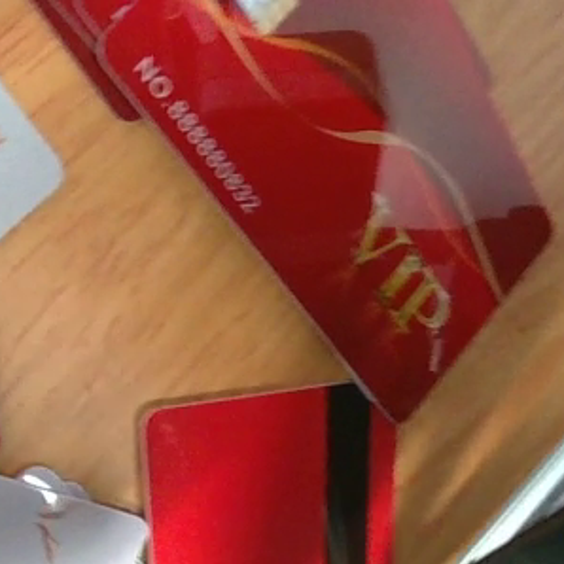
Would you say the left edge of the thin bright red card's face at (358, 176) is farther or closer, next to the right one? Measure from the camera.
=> closer
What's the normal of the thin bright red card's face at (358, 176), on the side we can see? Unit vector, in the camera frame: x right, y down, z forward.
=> (0.53, 0.07, -0.84)
